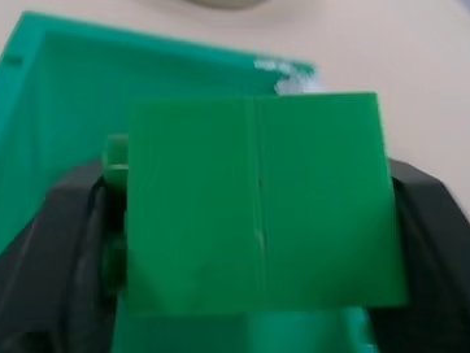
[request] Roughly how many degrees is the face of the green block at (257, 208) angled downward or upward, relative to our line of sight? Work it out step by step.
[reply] Normal (right, down, forward): x=0.00, y=-0.20, z=-0.98
Result: 8 degrees up
